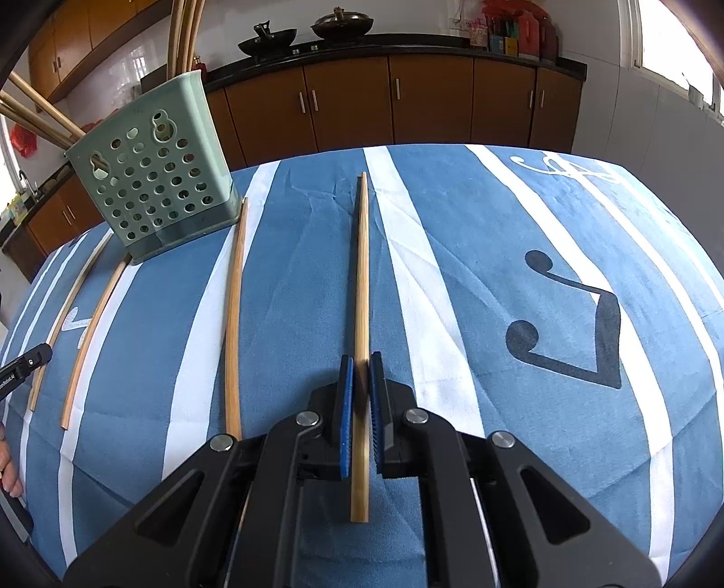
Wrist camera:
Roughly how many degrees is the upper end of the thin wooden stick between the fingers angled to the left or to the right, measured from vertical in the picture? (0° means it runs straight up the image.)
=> to the right by 1 degree
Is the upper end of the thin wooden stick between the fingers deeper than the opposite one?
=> yes
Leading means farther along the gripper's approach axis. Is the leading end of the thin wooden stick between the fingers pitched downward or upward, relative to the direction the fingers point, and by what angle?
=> upward by 36 degrees
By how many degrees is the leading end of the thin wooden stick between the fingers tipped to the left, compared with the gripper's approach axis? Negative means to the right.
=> -1
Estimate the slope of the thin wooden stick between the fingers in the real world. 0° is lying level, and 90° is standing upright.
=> 1 degree
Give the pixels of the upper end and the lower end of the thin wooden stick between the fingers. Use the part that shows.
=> column 364, row 172 and column 359, row 522
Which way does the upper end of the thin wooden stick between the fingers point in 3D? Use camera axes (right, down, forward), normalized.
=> x=0.01, y=-0.77, z=0.63
